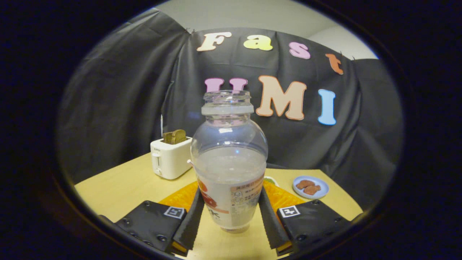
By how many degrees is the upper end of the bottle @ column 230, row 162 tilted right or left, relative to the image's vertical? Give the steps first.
Ends: upper column 228, row 90; lower column 233, row 232
Result: Left by 2 deg.

